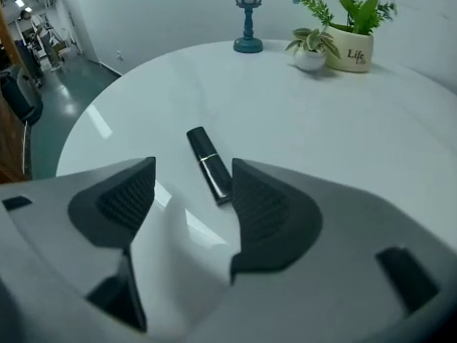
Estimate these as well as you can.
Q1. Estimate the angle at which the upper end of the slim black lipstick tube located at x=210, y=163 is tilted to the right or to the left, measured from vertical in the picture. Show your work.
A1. Ends: upper x=194, y=128; lower x=228, y=201
Result: to the left by 25 degrees

